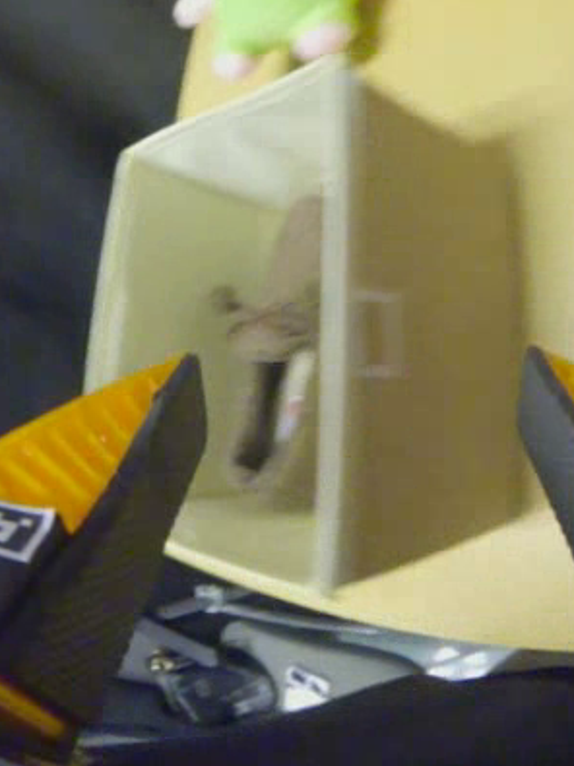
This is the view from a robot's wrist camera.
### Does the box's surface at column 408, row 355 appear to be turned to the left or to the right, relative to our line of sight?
to the right

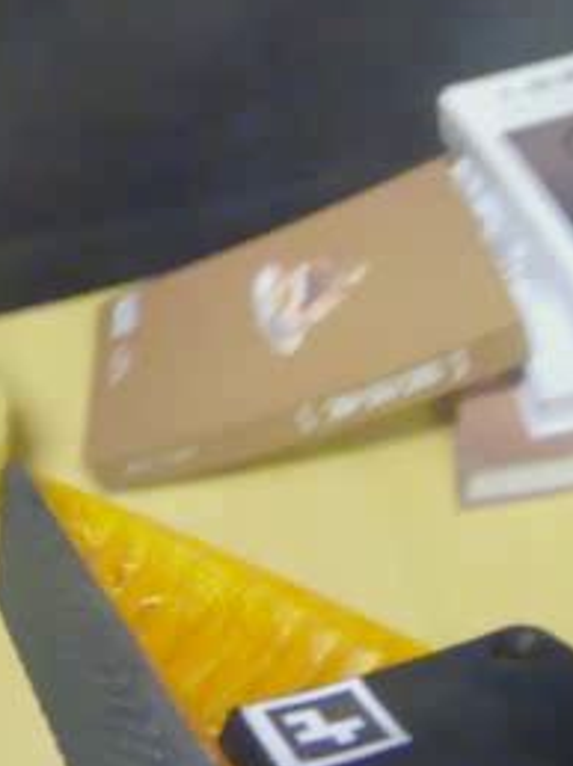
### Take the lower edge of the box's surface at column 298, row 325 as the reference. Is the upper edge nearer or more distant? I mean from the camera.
more distant

